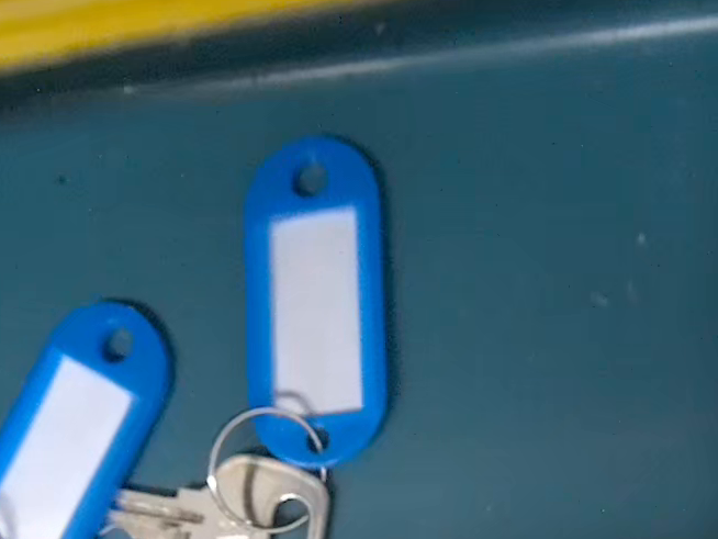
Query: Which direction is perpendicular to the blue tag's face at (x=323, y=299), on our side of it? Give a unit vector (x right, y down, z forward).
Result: (-0.22, -0.38, -0.90)
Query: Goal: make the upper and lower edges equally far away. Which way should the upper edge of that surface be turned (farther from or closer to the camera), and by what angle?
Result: turn it closer to the camera by 21°
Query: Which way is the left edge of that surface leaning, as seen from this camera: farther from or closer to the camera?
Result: farther from the camera
